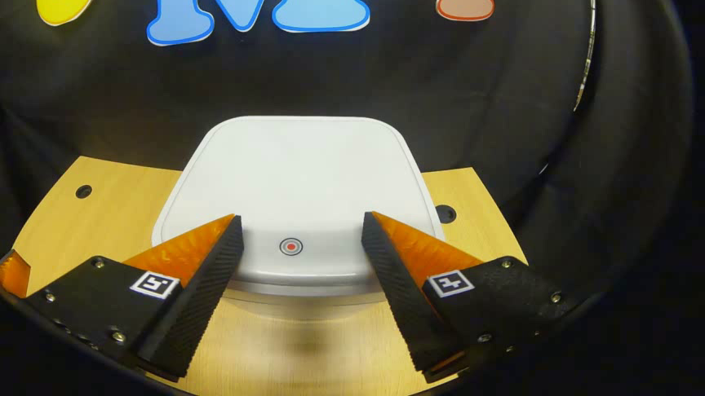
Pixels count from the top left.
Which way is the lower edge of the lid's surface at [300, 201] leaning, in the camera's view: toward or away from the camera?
Toward.

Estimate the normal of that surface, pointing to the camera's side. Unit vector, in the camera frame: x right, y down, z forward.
x=0.09, y=-0.62, z=-0.78

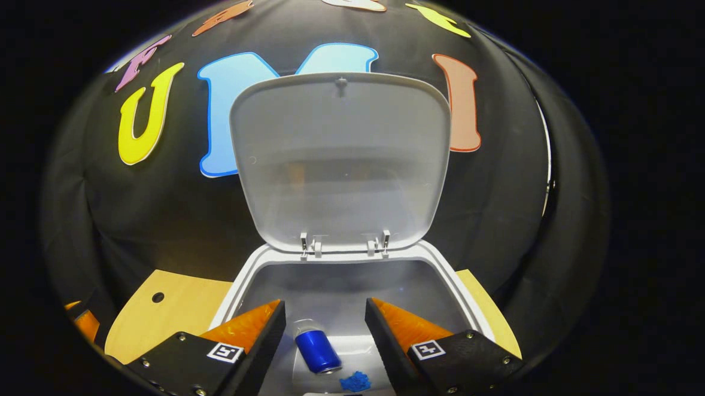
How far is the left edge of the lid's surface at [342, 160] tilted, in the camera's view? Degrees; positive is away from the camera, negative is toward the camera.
-2

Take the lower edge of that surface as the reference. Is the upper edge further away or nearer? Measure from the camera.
Nearer.

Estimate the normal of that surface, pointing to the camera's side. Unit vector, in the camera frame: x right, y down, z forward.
x=0.08, y=0.44, z=-0.89

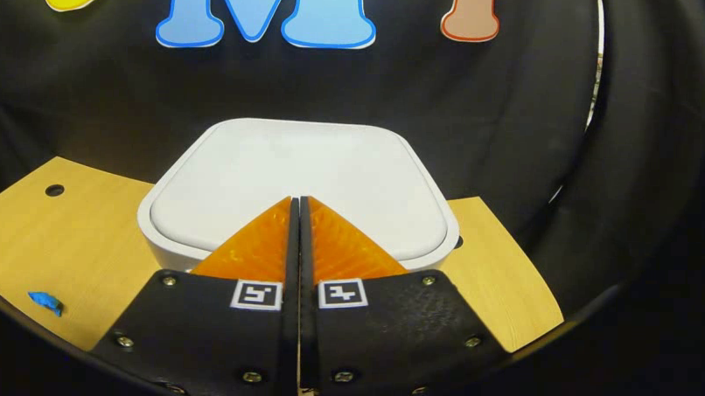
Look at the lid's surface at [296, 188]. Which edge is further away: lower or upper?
Upper.

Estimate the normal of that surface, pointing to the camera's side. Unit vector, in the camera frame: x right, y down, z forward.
x=0.15, y=-0.72, z=-0.68

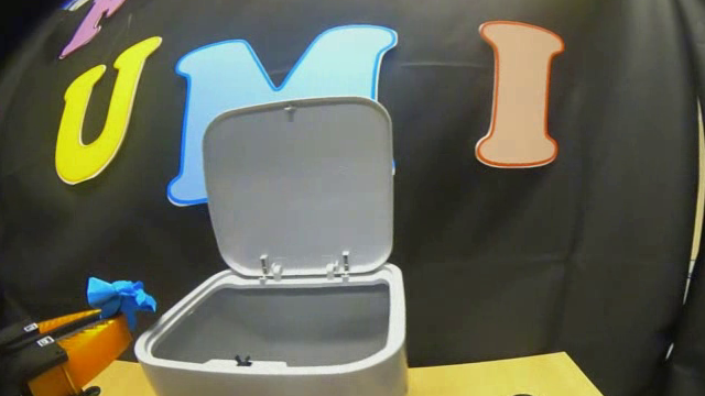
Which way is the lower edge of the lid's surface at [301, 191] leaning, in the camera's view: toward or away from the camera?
Away.

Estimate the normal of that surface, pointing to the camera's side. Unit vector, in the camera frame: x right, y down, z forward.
x=-0.13, y=0.22, z=-0.97

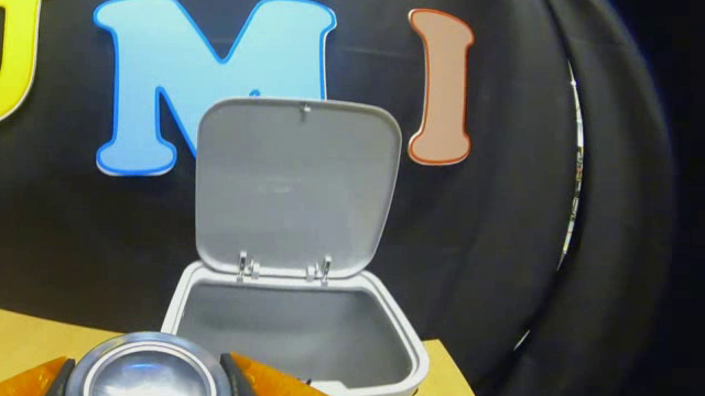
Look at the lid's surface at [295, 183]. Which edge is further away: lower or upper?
Lower.

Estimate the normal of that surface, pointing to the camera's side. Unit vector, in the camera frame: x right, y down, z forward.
x=0.26, y=0.37, z=-0.89

